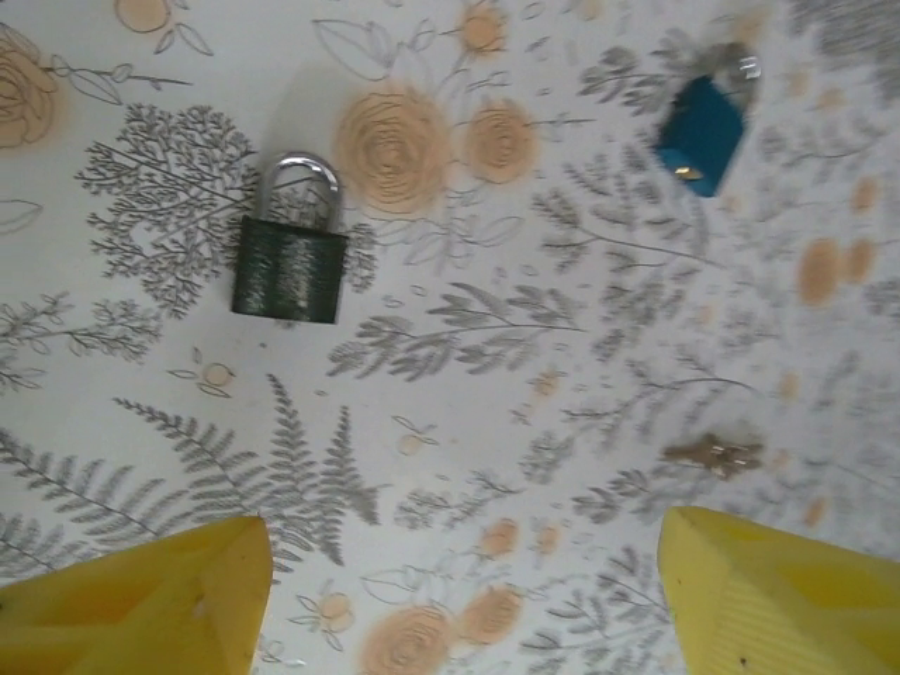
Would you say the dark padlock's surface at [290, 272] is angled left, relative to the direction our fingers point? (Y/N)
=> N
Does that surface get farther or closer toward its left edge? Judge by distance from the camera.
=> closer
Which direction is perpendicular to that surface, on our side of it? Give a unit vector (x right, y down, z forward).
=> x=0.44, y=0.24, z=-0.86
